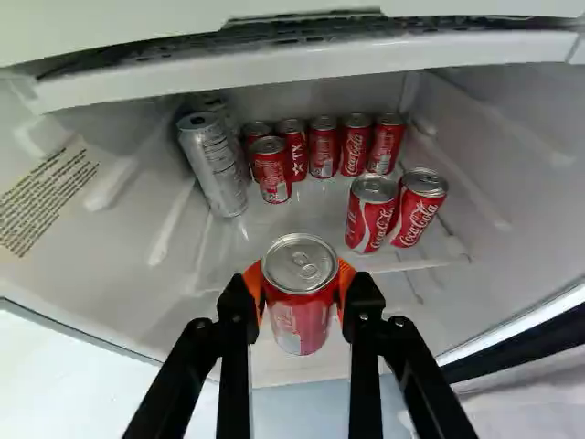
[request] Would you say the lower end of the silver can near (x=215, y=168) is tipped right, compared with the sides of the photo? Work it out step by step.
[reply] Ends: lower (x=235, y=215); upper (x=191, y=113)
Result: Yes
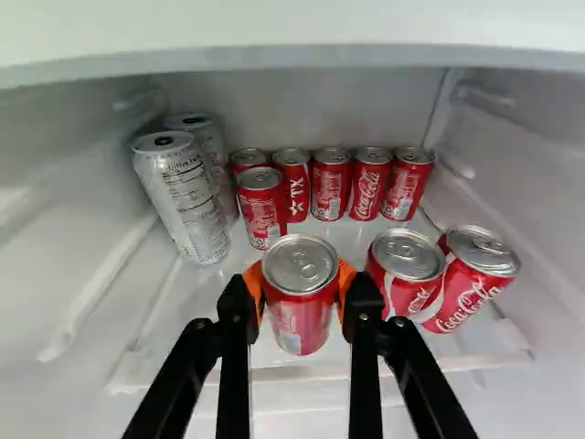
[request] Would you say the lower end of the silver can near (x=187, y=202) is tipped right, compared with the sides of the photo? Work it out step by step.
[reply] Ends: lower (x=214, y=262); upper (x=155, y=133)
Result: Yes
